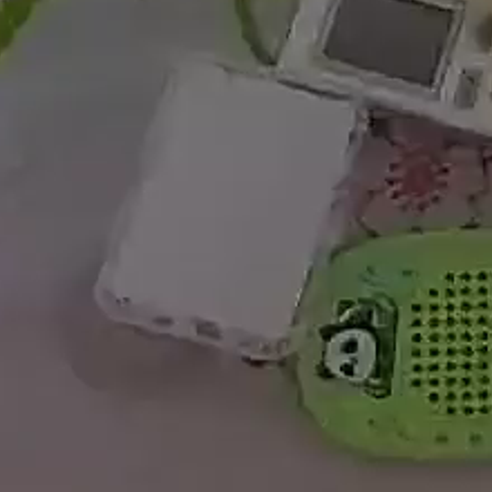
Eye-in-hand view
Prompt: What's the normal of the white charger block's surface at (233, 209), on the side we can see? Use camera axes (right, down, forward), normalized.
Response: x=0.02, y=-0.13, z=-0.99

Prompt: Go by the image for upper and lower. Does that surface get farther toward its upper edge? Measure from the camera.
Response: yes

